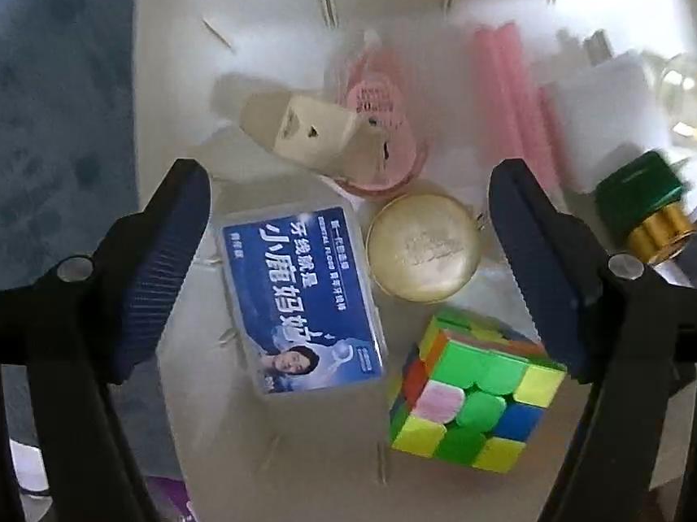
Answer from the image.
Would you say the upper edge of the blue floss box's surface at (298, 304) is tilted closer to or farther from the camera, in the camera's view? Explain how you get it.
Normal (right, down, forward): (-0.03, 0.15, -0.99)
Result: closer
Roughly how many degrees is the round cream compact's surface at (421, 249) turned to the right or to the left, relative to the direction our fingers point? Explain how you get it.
Normal (right, down, forward): (-0.04, 0.14, -0.99)
Fingers: (-0.02, -0.65, 0.76)
Result: left by 4°
